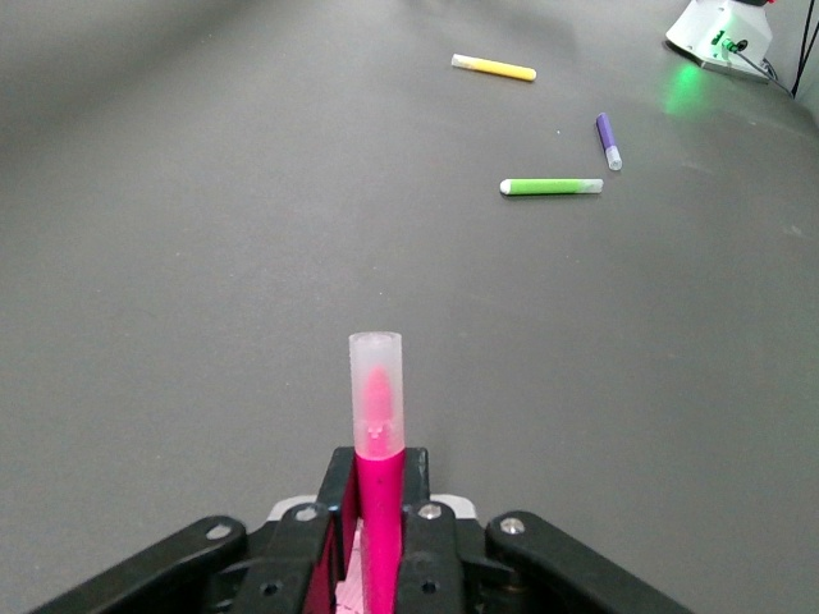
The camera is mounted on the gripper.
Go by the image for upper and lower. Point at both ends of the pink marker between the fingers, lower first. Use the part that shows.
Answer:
[384, 613] and [374, 332]
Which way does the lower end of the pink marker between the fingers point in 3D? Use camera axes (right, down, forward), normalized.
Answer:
[0.02, 0.99, 0.13]
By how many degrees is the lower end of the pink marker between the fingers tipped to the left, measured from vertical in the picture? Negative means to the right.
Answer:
-2
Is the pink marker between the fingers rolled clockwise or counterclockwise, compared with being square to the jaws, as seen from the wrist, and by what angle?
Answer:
0°
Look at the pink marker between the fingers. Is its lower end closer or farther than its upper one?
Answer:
farther
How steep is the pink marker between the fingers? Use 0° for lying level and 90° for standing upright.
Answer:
48°
